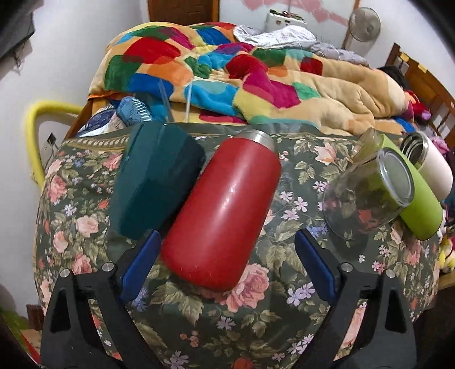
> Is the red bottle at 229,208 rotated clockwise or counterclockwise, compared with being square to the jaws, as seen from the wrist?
Clockwise
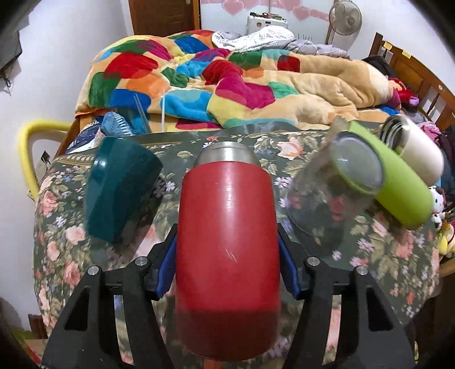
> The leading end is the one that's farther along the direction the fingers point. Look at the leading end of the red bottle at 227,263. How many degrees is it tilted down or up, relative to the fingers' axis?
47 degrees up
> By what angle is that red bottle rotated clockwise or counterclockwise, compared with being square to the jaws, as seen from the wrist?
2 degrees clockwise
